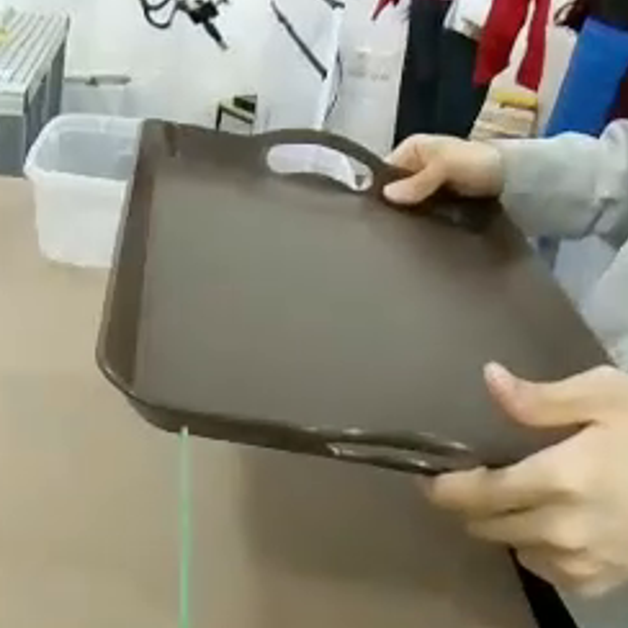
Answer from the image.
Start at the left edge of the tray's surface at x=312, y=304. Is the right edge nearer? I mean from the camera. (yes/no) No.
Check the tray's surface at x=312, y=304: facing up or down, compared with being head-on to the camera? Up.
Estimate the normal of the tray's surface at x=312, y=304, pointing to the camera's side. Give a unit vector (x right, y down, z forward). x=0.26, y=-0.86, z=-0.44
